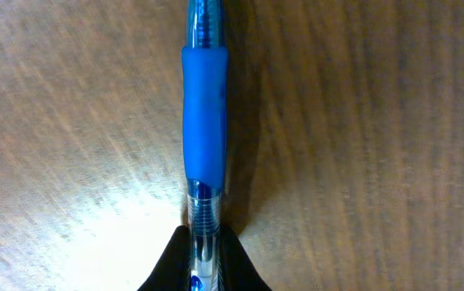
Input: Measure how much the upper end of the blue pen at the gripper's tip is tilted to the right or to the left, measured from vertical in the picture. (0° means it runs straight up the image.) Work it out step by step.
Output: Ends: upper column 205, row 0; lower column 204, row 290
Result: 0°
